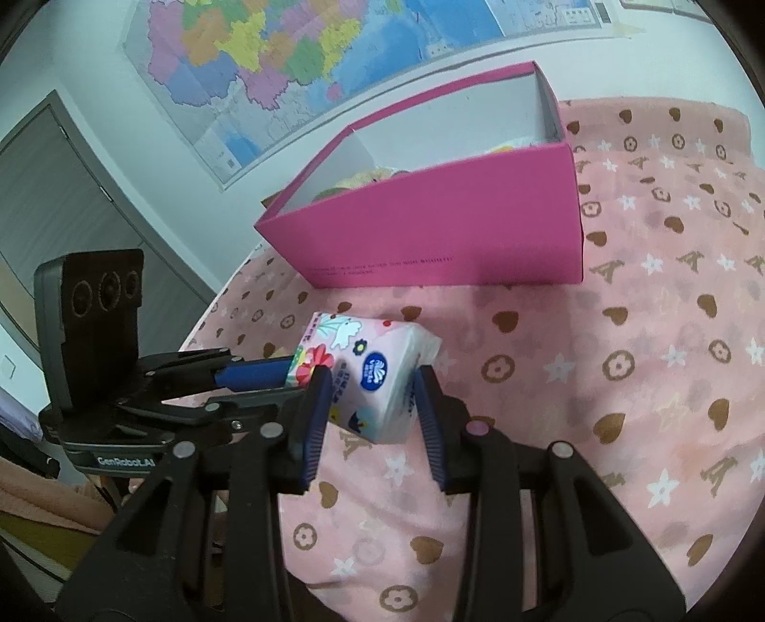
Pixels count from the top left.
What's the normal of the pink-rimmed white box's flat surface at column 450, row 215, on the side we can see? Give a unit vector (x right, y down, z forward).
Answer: (-0.37, 0.82, -0.43)
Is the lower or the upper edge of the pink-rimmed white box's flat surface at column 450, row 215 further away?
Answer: lower
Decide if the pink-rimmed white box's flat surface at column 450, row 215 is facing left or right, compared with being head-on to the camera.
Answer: left
